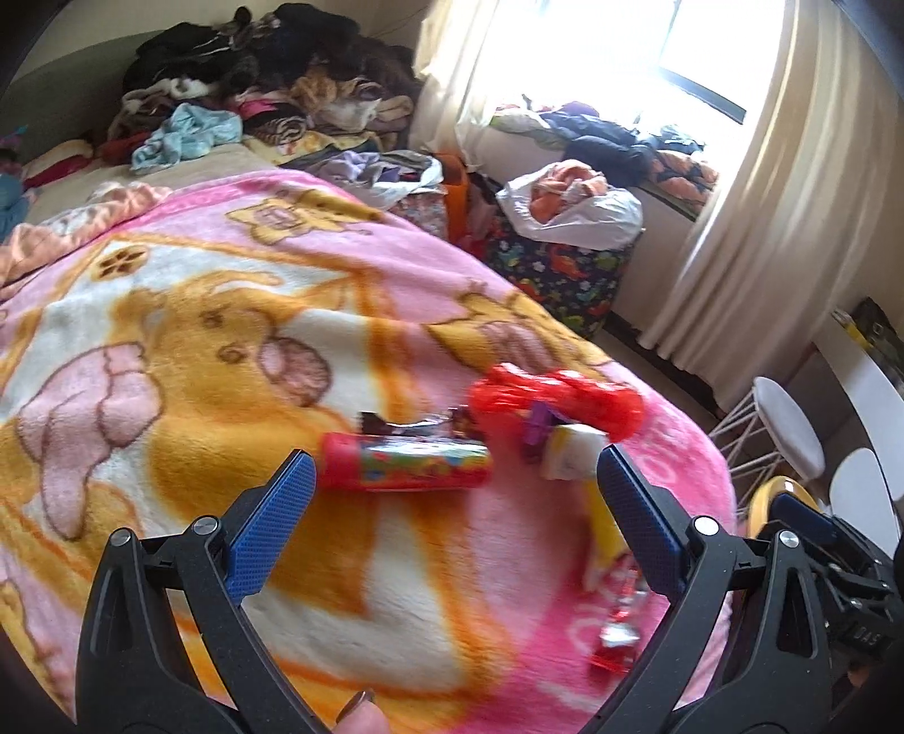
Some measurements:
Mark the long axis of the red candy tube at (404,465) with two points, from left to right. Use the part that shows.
(317,460) and (491,464)
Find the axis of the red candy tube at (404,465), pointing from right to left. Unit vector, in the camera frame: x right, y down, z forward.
x=-0.89, y=-0.12, z=-0.44
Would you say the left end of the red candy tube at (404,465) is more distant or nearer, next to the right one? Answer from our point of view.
nearer
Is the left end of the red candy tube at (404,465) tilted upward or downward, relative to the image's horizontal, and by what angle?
1 deg up
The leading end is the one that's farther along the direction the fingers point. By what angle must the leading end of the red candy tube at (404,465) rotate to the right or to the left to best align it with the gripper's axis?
turn it 67 deg left
